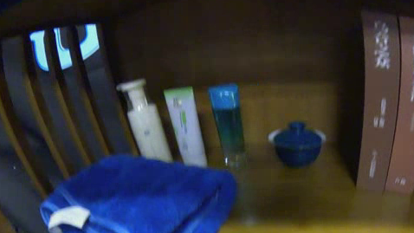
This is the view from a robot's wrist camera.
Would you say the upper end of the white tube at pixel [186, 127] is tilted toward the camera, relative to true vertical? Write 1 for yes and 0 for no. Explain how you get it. Ends: upper [176, 87]; lower [197, 168]
Axis, lower to upper (right, down, forward): (-0.20, -0.97, -0.15)
Up: (-0.21, -0.93, -0.29)
Result: 0
